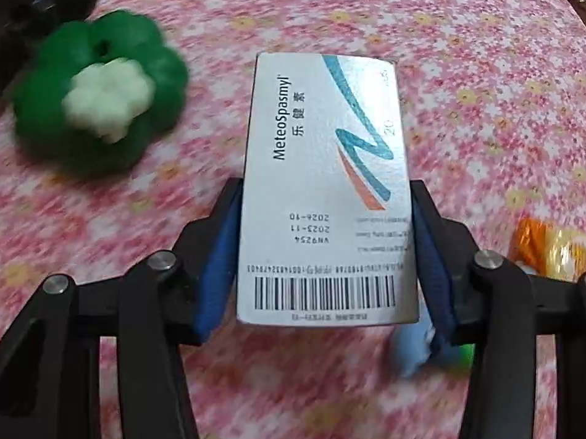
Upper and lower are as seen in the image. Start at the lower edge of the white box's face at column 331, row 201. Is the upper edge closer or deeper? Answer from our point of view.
deeper
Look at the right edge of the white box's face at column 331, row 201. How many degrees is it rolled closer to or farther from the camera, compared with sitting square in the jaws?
farther from the camera by 7 degrees
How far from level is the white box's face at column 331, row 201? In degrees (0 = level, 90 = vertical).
6 degrees
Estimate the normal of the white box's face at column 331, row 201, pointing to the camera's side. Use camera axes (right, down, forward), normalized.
x=0.05, y=-0.25, z=-0.97
